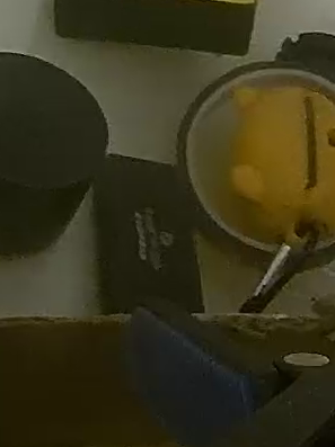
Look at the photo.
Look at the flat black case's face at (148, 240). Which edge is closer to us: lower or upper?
the lower edge
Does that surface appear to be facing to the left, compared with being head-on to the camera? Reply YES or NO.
NO
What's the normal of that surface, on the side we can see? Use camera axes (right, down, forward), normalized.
(0.39, -0.58, -0.72)
